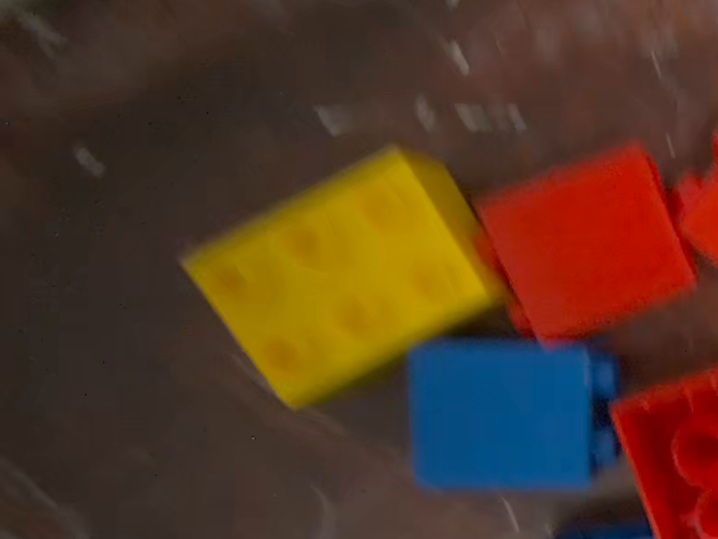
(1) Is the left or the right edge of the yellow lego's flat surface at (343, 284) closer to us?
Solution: right
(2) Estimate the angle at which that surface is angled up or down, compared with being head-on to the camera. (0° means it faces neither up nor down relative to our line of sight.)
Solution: down by 1°
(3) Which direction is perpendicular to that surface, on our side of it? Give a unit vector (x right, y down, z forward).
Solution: x=-0.49, y=-0.01, z=-0.87
